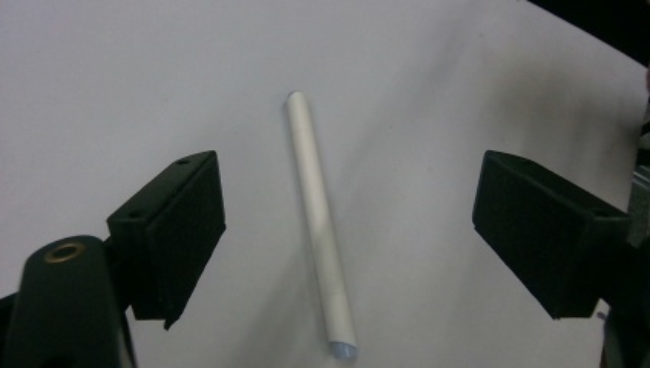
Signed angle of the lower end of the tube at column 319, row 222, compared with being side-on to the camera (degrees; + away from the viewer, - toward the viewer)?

-15

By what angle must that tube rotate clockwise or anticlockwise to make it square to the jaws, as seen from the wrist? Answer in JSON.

{"turn": "clockwise", "degrees": 13}

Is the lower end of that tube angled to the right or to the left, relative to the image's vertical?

right

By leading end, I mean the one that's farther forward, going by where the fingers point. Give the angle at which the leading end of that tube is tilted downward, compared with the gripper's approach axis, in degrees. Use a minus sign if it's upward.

-53

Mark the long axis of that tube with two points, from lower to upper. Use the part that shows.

column 345, row 362 and column 295, row 92

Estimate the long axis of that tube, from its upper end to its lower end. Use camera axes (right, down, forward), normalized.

[0.19, 0.93, -0.33]

